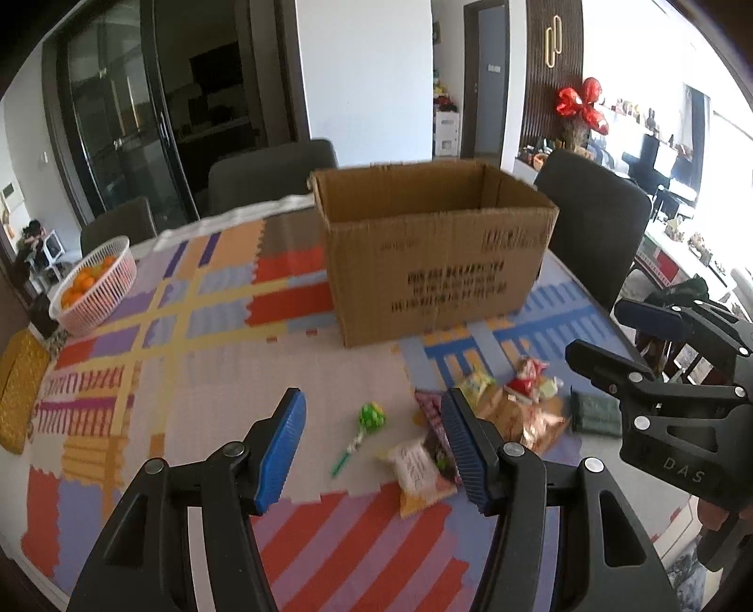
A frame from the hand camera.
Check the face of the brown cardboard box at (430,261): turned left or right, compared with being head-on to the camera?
Right
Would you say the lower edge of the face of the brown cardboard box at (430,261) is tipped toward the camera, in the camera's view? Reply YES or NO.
NO
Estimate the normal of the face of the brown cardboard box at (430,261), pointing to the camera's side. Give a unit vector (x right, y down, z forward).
(0.22, 0.70, -0.68)
